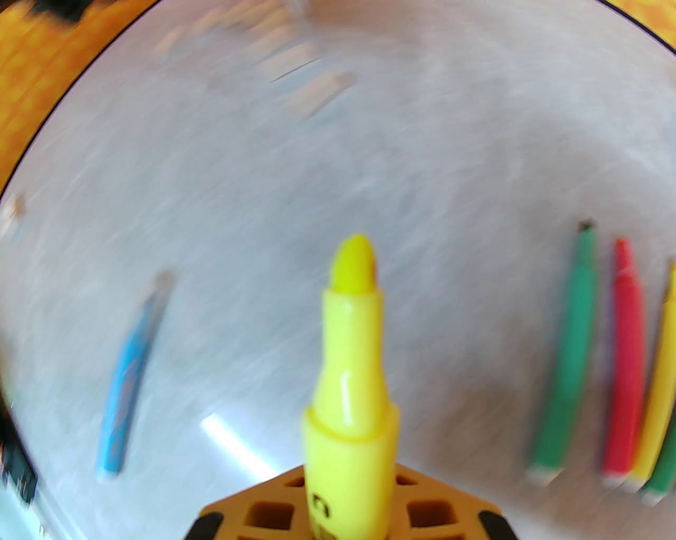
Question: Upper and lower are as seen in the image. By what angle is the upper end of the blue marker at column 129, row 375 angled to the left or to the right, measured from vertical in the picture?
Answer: 16° to the right

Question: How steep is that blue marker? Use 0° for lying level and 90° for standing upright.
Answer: 6°

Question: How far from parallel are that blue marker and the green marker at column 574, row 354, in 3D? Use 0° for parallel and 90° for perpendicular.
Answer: 3°

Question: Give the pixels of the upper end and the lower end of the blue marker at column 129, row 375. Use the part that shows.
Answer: column 166, row 272 and column 105, row 478

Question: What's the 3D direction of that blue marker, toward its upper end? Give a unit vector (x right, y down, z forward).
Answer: (0.31, -0.90, 0.31)

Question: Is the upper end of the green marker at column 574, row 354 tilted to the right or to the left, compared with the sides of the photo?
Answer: To the right

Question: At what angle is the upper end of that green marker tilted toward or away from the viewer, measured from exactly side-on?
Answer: 12° away from the viewer

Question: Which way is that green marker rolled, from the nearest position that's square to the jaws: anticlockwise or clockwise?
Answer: Clockwise

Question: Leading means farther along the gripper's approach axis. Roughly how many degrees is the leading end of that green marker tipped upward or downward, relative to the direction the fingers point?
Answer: 50° upward

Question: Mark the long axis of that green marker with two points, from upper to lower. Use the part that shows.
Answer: column 585, row 221 and column 539, row 483

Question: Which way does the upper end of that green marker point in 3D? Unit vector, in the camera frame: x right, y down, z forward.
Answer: (0.29, -0.92, 0.26)

